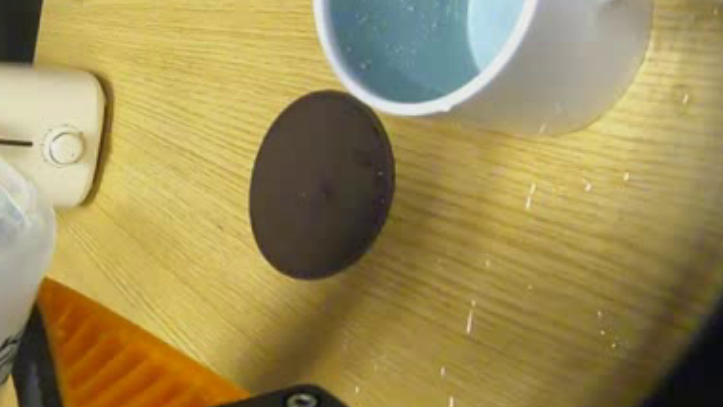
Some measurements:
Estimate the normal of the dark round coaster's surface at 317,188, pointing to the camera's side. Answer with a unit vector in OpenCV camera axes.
(-0.60, 0.00, -0.80)
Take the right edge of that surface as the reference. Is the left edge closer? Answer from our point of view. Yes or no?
no
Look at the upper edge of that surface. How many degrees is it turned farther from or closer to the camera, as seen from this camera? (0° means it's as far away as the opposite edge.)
farther by 2°
